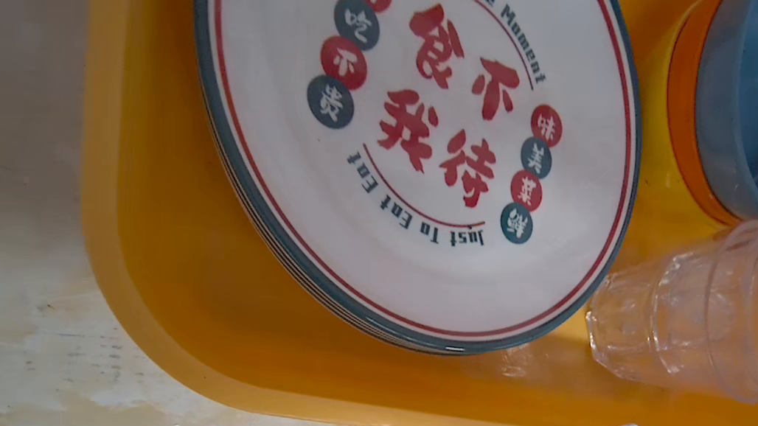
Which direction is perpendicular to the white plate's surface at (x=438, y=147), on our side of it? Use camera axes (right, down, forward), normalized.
x=0.31, y=-0.24, z=-0.92

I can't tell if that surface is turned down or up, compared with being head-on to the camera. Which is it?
Up

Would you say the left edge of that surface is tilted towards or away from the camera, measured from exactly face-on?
Towards

